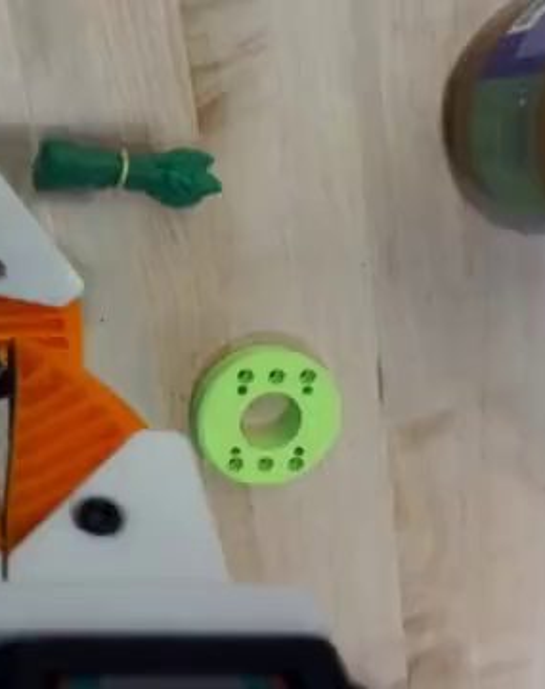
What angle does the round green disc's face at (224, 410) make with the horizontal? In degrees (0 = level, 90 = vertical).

1 degree.

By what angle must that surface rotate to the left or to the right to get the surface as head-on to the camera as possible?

Turn it 22 degrees to the left.

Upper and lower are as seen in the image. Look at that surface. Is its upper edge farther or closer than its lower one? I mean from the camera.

Closer.

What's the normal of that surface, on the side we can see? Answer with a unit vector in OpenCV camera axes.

[0.40, 0.26, -0.88]

